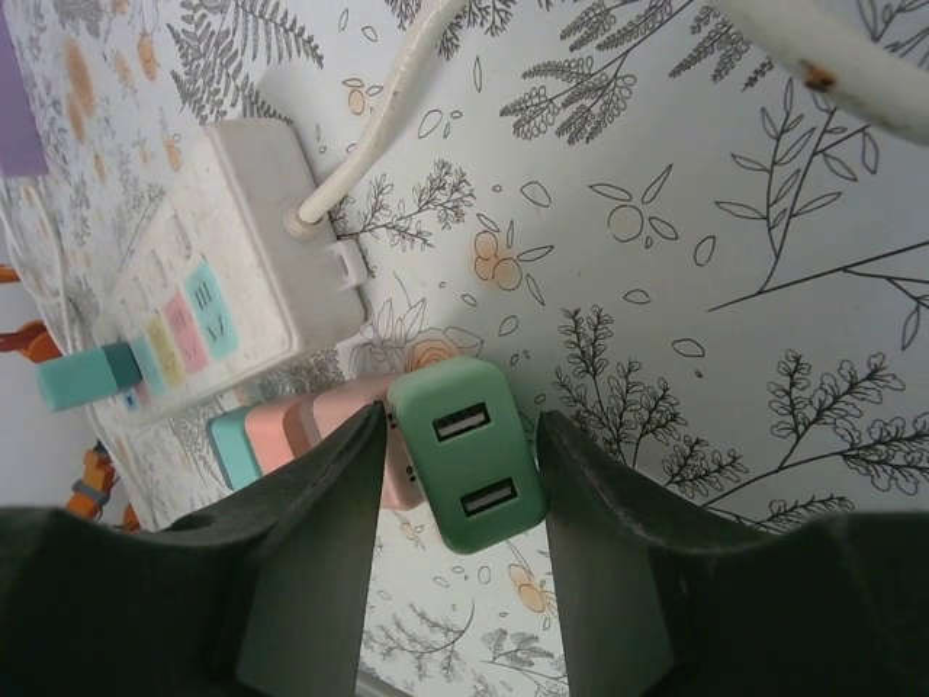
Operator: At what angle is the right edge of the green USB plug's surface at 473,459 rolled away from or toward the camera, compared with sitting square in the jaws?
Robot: 5° away
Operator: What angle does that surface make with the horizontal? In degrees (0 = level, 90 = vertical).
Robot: 53°
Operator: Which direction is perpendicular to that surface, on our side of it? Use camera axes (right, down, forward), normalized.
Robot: (0.07, 0.04, -1.00)
